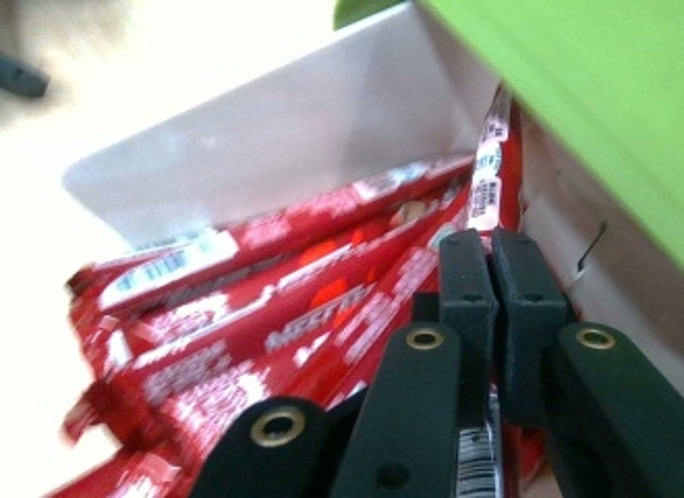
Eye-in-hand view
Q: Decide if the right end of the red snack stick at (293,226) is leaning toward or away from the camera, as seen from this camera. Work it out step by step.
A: Ends: right (471,157); left (68,313)
Axis, left to right (right, down, forward): (0.86, -0.38, 0.35)
Result: Away.
